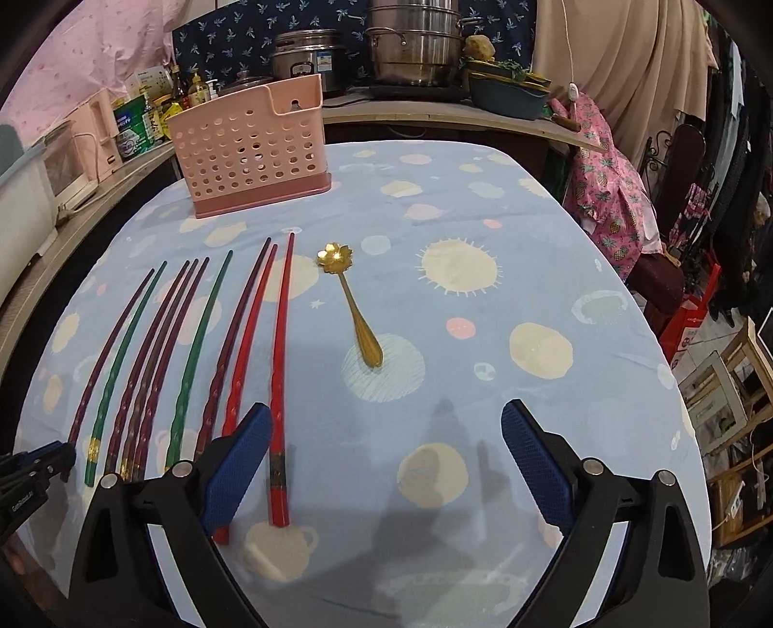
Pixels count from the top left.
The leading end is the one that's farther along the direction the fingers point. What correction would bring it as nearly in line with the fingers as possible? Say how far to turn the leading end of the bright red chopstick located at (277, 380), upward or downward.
turn it down by 36°
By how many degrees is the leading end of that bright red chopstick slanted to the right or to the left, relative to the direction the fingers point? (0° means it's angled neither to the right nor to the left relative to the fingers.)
left by 11°
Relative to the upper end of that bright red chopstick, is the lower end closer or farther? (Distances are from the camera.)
closer
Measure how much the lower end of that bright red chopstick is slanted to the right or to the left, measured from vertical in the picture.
left by 2°
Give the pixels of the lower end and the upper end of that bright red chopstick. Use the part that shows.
(281, 527) and (292, 233)
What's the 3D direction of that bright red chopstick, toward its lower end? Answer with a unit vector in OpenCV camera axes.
[0.16, 0.74, -0.65]
